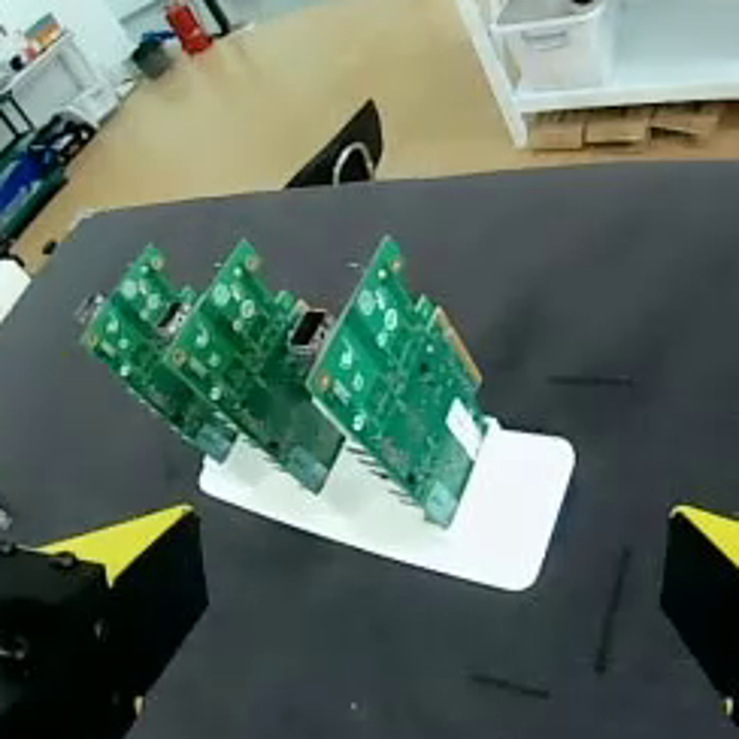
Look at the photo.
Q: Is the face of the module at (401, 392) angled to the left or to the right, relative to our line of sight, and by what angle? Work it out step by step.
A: Normal (right, down, forward): (0.80, 0.10, -0.60)
Result: to the right by 56 deg
